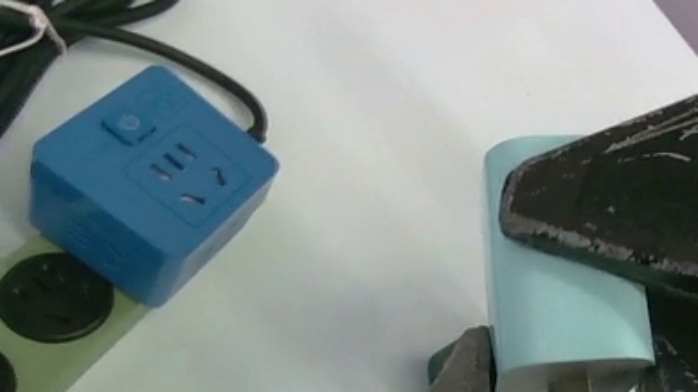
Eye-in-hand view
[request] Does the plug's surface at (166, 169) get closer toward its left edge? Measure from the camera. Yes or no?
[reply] Yes.
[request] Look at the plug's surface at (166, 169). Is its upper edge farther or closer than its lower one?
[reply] Farther.
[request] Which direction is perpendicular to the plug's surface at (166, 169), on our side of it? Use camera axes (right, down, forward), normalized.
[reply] (0.34, -0.41, -0.85)
